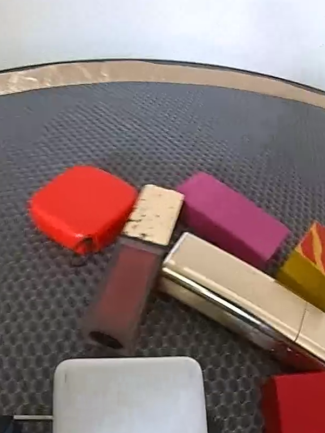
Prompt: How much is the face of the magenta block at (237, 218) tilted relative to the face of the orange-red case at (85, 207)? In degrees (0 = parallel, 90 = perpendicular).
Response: 3°

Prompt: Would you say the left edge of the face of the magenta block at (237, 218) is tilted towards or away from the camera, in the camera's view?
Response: towards

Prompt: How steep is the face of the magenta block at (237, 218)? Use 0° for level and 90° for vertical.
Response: 3°

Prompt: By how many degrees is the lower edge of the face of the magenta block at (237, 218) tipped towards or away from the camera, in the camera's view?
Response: towards by 43°

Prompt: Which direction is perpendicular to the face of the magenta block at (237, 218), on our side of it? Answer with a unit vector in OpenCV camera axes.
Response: [0.10, -0.66, -0.74]

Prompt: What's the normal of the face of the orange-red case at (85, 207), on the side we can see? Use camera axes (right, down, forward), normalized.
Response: [0.14, -0.68, -0.72]

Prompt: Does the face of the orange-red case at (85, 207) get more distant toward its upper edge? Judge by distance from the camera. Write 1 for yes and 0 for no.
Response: 1

